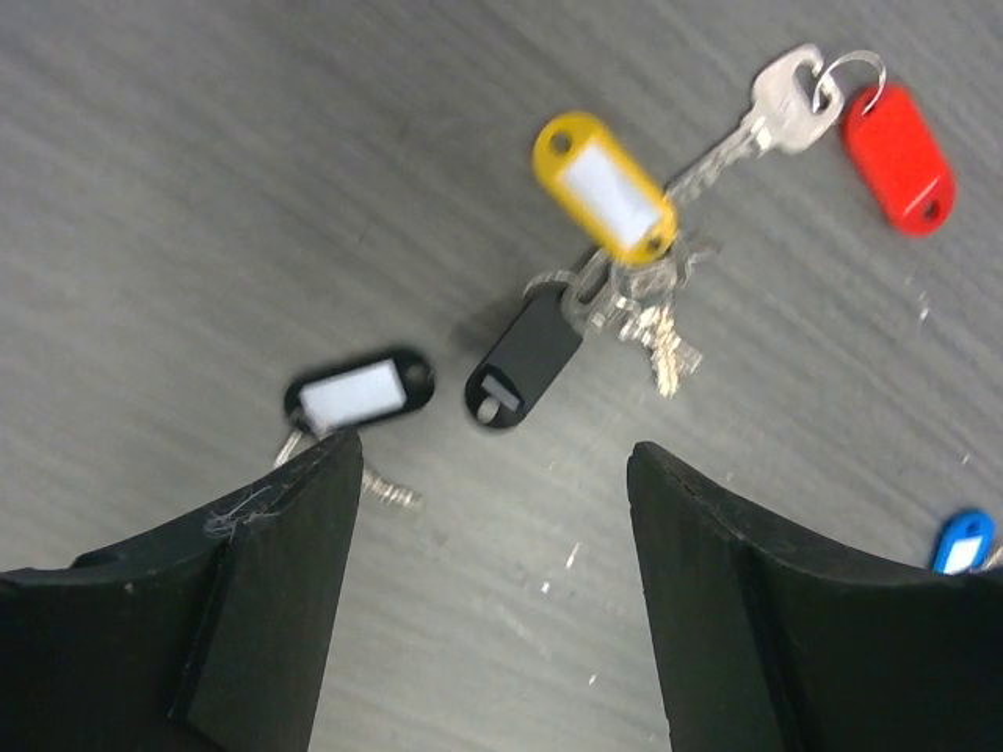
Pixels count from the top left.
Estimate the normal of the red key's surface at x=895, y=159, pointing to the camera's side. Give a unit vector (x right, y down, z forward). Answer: x=0.08, y=0.36, z=-0.93
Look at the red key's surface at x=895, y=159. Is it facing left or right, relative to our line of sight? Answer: right
